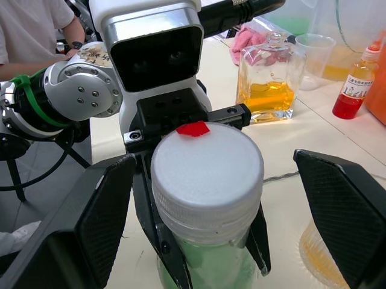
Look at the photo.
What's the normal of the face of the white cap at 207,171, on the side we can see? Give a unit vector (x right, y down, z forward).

x=-0.05, y=-0.70, z=-0.71

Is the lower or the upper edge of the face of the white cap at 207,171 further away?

The upper edge

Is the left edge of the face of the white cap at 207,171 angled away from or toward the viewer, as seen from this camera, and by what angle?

Away from the viewer by 1 degree

